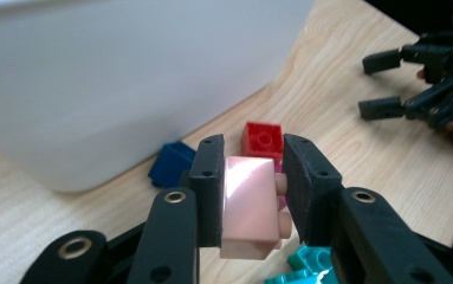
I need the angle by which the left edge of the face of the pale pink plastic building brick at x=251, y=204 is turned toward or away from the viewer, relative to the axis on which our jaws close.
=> 2° toward.
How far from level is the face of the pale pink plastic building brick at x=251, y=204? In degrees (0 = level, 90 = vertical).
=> 10°.
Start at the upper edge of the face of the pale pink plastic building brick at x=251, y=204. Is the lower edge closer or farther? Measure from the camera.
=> Closer.
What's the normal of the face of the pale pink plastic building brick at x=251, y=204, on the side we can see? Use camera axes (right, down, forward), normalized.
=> [0.04, -0.61, -0.79]
